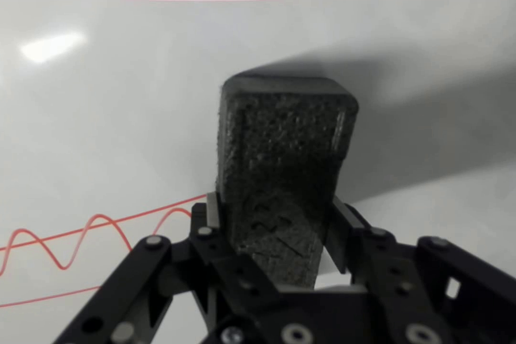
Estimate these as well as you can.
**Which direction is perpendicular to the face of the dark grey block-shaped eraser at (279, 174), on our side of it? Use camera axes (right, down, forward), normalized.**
x=0.18, y=0.41, z=-0.89

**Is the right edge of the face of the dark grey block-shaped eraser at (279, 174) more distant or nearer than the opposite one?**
More distant

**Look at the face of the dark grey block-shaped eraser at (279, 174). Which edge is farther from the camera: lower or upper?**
Lower

